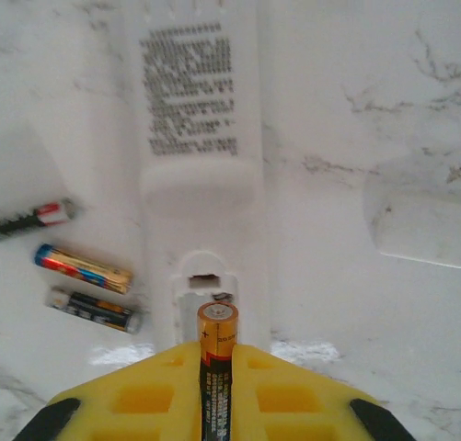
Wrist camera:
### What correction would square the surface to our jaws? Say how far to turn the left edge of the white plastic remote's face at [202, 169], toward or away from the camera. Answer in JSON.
{"turn": "toward", "degrees": 6}

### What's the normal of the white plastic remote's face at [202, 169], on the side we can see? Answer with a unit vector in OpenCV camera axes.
[-0.07, 0.16, -0.98]

